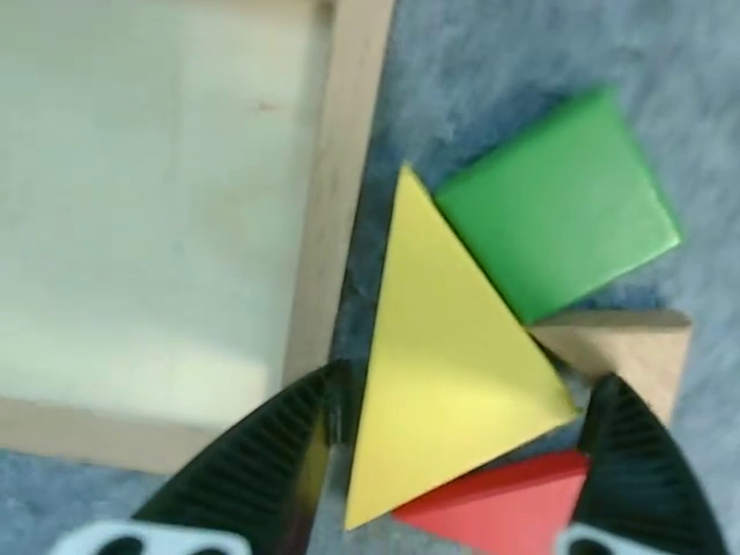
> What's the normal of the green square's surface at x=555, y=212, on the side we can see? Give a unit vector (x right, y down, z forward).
(-0.08, 0.42, -0.90)
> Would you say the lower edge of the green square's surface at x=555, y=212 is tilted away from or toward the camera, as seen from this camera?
Away from the camera.
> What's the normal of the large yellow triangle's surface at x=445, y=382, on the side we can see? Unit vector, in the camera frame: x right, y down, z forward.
(-0.05, 0.39, -0.92)
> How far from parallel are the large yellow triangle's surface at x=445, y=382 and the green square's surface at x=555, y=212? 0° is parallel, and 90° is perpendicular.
3°.
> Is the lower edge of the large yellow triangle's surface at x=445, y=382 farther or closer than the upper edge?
Farther.
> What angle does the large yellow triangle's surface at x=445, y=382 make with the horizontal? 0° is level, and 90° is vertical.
2°.
